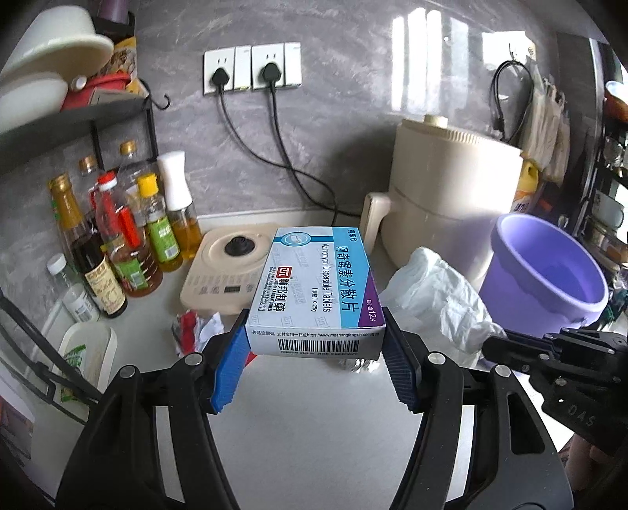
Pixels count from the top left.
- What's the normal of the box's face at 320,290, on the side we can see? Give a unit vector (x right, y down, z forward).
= x=0.00, y=-0.84, z=-0.54
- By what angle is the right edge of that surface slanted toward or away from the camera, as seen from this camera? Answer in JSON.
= {"direction": "away", "degrees": 2}
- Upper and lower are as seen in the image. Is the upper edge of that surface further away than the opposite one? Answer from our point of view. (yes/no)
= Yes
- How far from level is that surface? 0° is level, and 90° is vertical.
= 3 deg
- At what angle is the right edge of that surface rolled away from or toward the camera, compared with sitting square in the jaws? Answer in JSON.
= {"direction": "toward", "degrees": 1}
